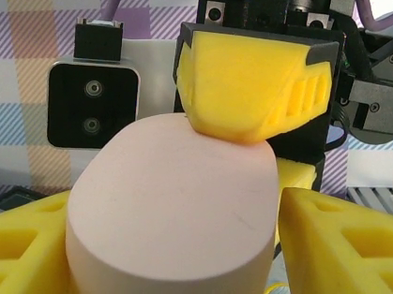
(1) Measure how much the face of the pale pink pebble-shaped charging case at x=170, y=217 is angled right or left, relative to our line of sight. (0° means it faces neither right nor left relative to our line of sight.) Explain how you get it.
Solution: Normal (right, down, forward): (0.14, -0.80, -0.58)
Result: right by 8°
